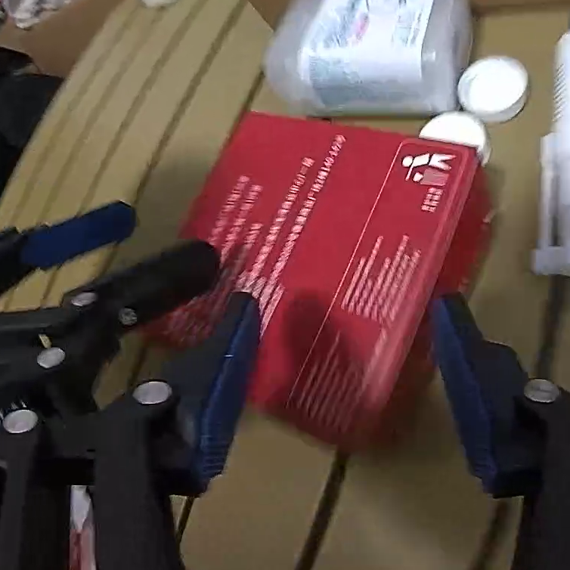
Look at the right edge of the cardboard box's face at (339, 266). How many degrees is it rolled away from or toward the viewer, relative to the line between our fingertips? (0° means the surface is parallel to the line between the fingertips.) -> Toward by 23 deg
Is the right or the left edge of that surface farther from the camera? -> Left
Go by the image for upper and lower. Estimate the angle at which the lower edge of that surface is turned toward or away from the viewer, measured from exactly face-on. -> Toward by 21 deg
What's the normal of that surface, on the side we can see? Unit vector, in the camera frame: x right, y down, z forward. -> x=-0.50, y=-0.30, z=-0.82
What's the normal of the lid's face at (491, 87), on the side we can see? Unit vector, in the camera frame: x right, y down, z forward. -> x=-0.49, y=-0.24, z=-0.84
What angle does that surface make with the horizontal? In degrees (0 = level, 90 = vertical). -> 4 deg
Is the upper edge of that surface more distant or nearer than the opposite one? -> More distant
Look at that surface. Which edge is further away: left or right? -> Left
